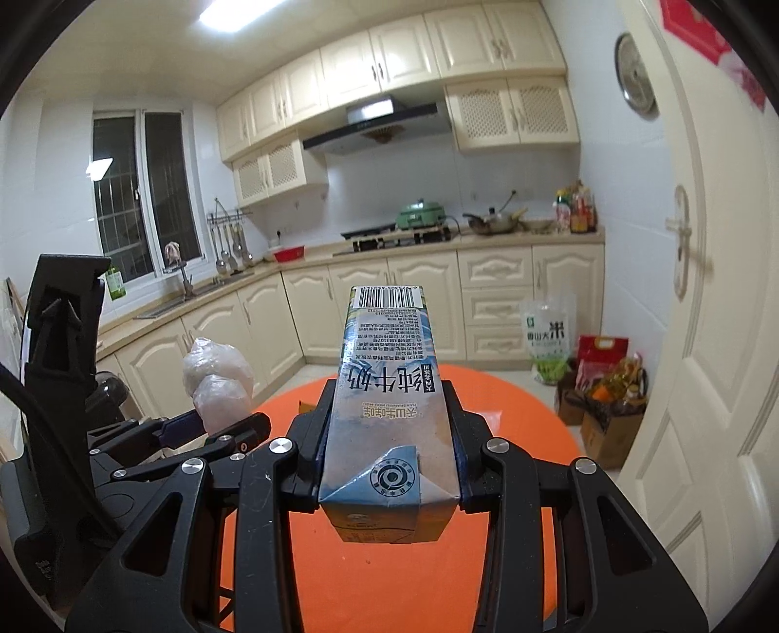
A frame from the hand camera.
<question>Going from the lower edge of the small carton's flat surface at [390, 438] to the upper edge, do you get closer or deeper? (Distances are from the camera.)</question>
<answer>deeper</answer>
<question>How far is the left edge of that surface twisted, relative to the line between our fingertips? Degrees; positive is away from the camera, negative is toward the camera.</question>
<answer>1</answer>
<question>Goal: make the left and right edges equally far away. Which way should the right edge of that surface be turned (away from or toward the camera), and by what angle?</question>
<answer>turn it away from the camera by 1 deg</answer>
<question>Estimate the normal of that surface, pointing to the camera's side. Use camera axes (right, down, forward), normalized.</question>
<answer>[-0.01, -0.80, -0.60]</answer>
